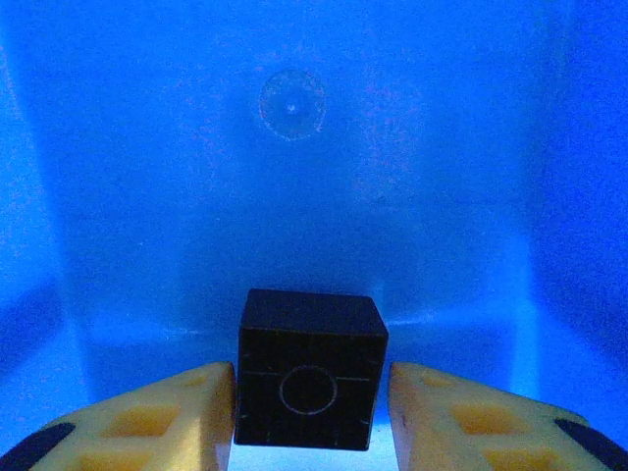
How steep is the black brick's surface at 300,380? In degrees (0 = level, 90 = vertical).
4°.

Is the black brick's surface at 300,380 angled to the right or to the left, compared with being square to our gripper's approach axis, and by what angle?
0°.

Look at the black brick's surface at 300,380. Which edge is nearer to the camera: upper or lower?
The upper edge.

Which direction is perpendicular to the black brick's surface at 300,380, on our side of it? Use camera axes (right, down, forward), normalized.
x=0.02, y=0.22, z=-0.98

